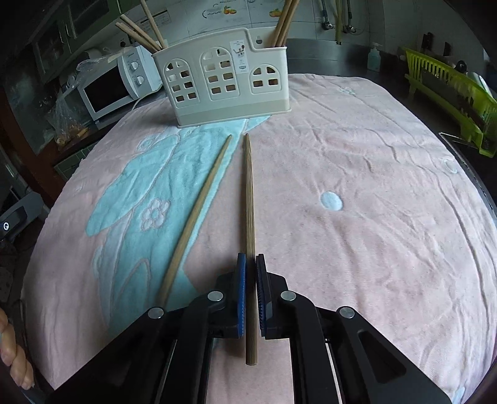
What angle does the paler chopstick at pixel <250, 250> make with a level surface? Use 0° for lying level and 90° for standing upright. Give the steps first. Ends: upper <247, 133>; lower <252, 365>
Axis, lower to upper (right, down, forward): [-0.01, -0.77, 0.64]
Up: [-0.15, -0.63, -0.76]
Result: 0°.
